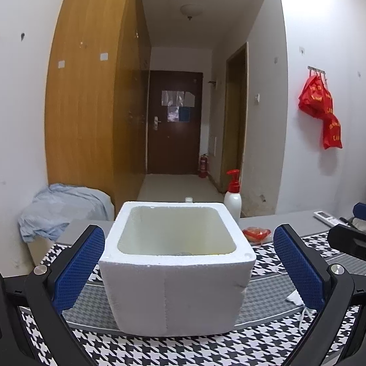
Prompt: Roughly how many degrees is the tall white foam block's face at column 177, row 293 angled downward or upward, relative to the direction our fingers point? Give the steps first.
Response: Normal (right, down, forward): (0.08, 0.29, -0.95)
Fingers: (0.02, -0.34, 0.94)
Result: 3° up.

